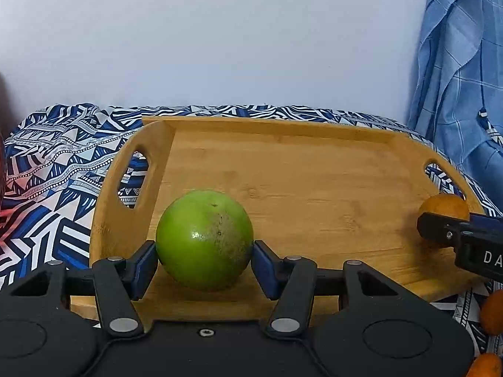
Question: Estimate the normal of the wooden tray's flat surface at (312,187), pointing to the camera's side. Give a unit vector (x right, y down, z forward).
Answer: [0.11, -0.78, -0.61]

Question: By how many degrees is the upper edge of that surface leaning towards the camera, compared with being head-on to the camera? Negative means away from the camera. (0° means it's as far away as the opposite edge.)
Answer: -54

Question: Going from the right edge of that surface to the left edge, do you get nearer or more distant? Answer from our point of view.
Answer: nearer

